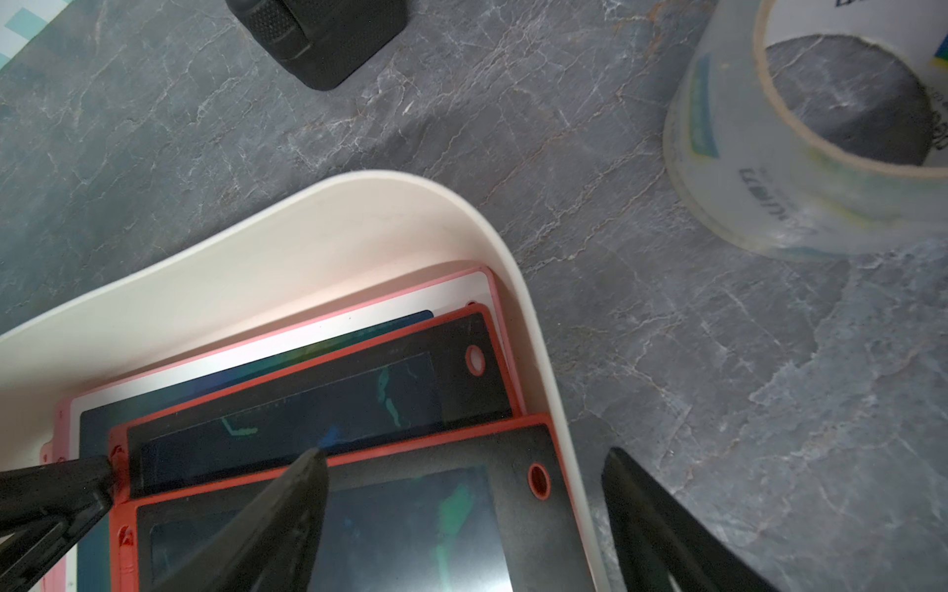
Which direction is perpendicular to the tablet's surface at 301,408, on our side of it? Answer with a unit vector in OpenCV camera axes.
(-0.26, -0.13, -0.96)

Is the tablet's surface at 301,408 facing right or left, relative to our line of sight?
left

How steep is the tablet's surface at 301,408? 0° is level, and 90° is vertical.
1°

